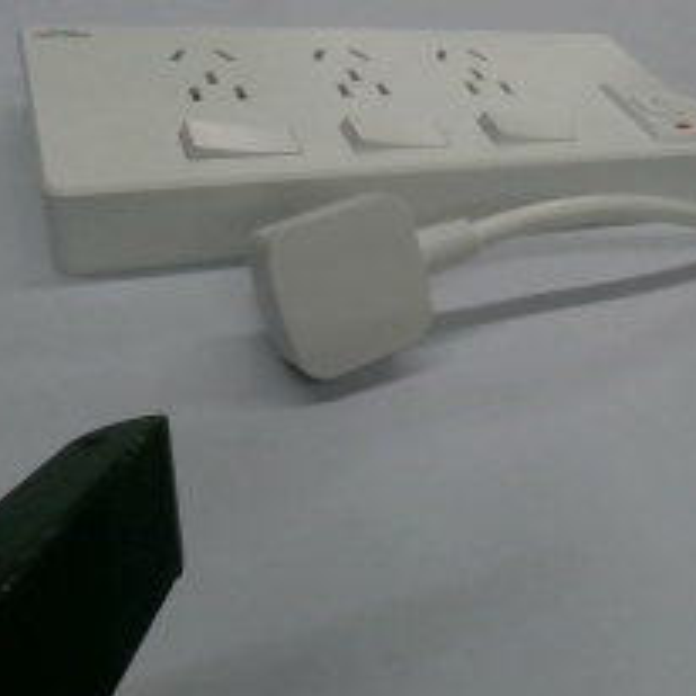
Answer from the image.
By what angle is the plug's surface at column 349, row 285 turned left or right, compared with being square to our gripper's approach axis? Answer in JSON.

{"direction": "right", "degrees": 28}

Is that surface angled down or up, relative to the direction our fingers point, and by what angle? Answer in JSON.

{"direction": "down", "degrees": 1}

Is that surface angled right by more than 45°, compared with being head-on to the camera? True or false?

false

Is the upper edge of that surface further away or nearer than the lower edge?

nearer

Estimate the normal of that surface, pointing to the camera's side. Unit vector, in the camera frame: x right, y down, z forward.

x=0.40, y=0.21, z=-0.89

